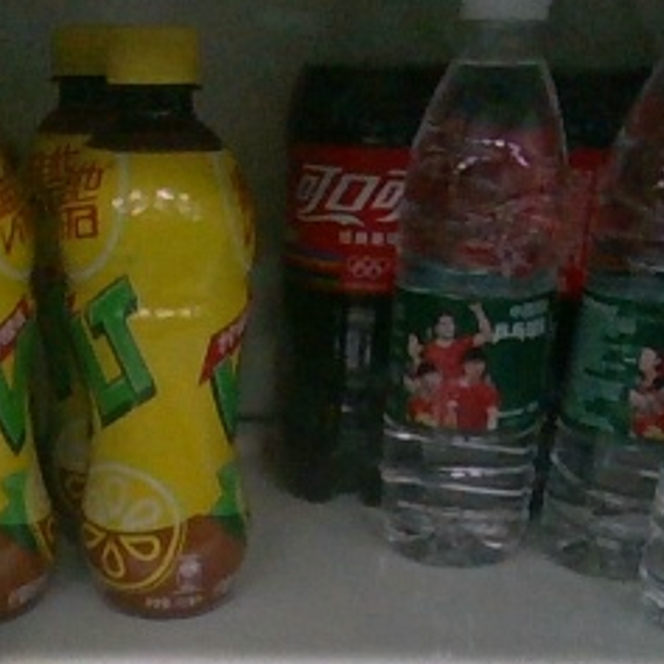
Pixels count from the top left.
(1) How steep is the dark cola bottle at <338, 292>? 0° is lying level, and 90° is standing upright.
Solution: 86 deg.
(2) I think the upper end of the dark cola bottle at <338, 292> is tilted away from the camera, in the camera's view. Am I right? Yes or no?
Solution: No.
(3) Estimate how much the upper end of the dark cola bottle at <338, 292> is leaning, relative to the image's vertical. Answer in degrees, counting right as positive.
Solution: 5
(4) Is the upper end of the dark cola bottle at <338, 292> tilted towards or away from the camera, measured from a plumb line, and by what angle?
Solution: 3 deg towards.
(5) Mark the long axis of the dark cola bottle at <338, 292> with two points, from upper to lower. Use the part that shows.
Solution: <360, 59> and <319, 499>
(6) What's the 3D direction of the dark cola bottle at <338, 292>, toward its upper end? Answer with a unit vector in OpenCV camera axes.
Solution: [0.08, -0.95, -0.29]
